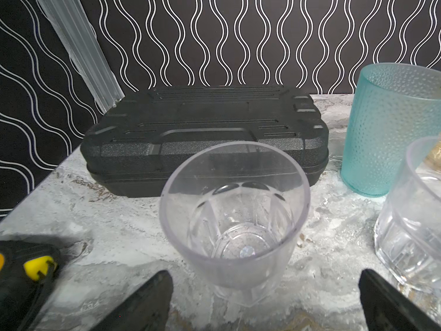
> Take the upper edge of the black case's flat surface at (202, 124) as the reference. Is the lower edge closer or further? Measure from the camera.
Closer.
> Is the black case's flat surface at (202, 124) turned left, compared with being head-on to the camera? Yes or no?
Yes.
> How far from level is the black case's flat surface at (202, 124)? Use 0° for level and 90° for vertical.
0°.
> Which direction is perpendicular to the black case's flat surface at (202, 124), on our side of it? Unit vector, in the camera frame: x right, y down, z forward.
x=-0.15, y=-0.74, z=-0.66
